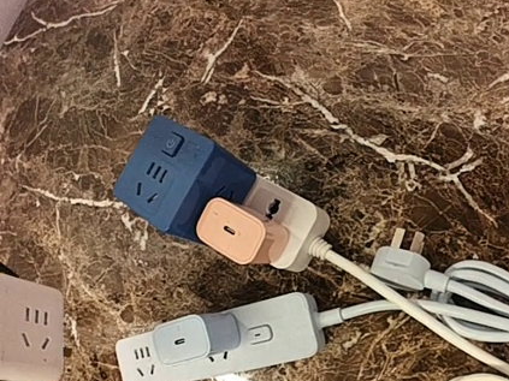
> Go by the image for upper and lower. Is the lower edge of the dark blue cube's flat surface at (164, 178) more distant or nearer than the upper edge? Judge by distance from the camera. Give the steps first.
Normal (right, down, forward): [-0.43, -0.28, -0.86]
Result: nearer
